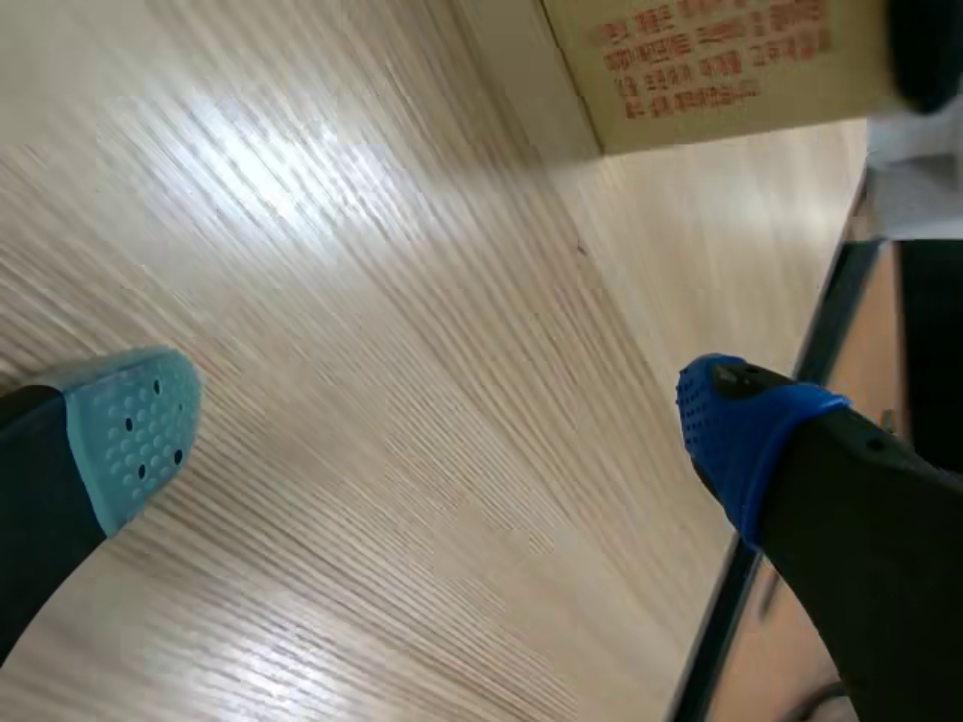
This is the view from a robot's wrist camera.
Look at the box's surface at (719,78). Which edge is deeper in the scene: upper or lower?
The lower edge.

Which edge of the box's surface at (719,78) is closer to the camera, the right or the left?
The right edge.

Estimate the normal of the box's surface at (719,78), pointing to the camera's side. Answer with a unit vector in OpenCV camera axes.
[-0.51, 0.76, -0.39]

